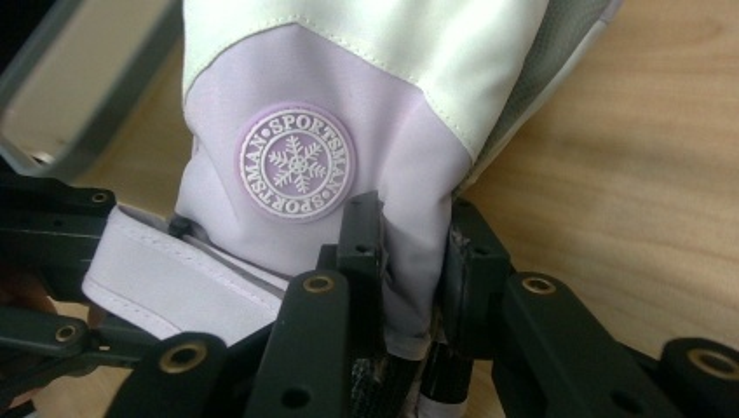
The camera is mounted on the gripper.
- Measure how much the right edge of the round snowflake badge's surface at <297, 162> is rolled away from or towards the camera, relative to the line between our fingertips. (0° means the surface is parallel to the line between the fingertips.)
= 2° towards the camera
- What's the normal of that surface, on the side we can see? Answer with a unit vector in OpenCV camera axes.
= [-0.03, 0.21, -0.98]
